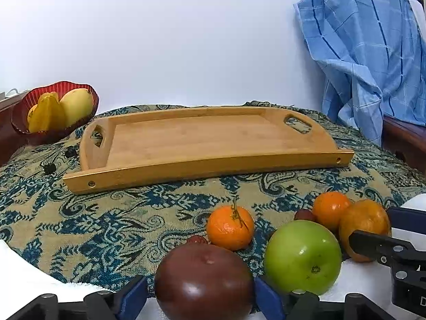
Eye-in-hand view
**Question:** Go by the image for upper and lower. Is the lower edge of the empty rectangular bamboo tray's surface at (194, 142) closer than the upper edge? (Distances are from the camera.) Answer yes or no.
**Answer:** yes

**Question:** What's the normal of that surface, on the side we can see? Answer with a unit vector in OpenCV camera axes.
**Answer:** [0.03, -0.92, -0.40]

